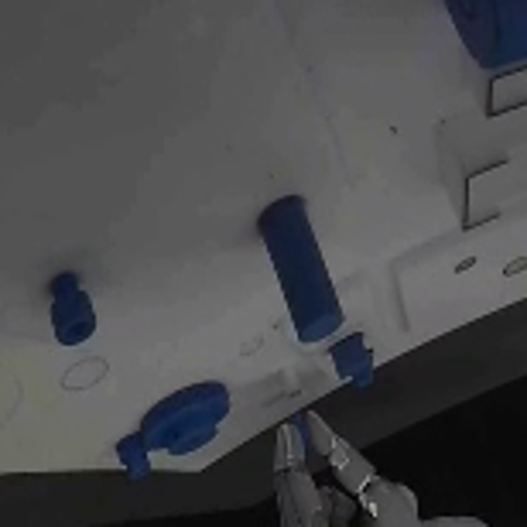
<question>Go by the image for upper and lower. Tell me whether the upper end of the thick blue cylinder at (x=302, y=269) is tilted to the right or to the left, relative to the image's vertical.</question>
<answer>Left</answer>
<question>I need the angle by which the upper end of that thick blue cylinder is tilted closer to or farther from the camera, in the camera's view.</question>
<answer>26 deg farther</answer>
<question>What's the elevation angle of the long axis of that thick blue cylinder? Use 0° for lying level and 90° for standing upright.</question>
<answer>89 deg</answer>
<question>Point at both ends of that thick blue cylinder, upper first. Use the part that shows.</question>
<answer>(x=276, y=201) and (x=325, y=337)</answer>
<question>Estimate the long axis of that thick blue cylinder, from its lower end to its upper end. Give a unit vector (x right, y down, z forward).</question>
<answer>[-0.34, -0.82, 0.47]</answer>
